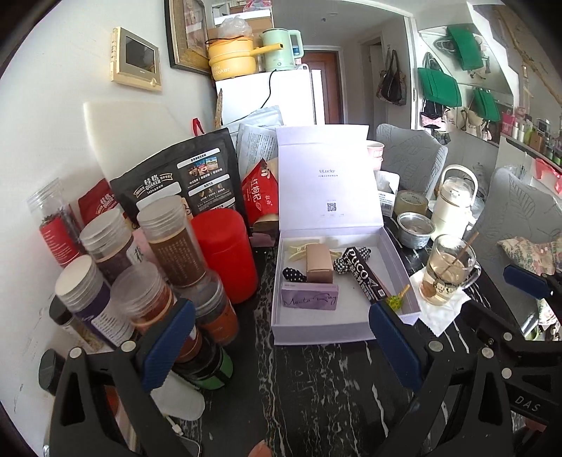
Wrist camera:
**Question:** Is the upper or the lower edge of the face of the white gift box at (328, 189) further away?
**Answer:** The upper edge.

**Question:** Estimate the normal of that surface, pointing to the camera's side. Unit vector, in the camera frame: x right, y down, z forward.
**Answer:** x=-0.11, y=-0.29, z=-0.95

